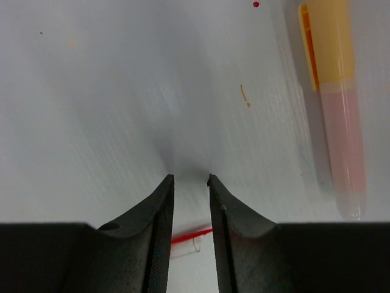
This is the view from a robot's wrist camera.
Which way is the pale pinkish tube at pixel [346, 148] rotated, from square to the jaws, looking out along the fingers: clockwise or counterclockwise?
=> counterclockwise
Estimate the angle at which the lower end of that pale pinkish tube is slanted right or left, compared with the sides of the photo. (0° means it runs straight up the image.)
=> right by 7 deg
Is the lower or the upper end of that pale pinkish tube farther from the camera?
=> lower
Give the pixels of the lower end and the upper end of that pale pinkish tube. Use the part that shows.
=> [354, 218] and [338, 80]
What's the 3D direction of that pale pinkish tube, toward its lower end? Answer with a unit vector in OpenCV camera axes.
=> (0.36, 0.84, 0.40)
